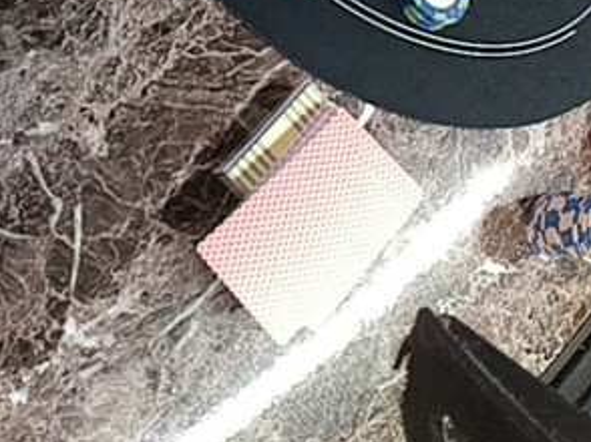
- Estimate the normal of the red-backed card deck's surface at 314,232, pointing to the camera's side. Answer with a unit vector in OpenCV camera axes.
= (0.38, 0.00, -0.93)
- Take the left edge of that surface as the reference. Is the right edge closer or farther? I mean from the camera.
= Farther
